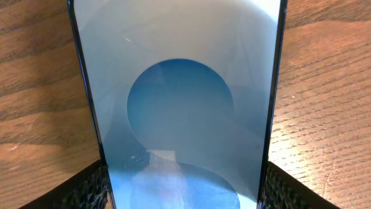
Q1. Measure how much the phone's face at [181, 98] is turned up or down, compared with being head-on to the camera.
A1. 14 degrees down

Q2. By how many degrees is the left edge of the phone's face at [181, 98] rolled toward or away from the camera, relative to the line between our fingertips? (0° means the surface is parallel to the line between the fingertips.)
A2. 1 degree away from the camera

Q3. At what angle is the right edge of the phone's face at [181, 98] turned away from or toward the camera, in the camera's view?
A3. 3 degrees toward the camera

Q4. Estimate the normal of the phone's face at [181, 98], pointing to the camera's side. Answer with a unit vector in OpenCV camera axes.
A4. [-0.02, 0.27, -0.96]

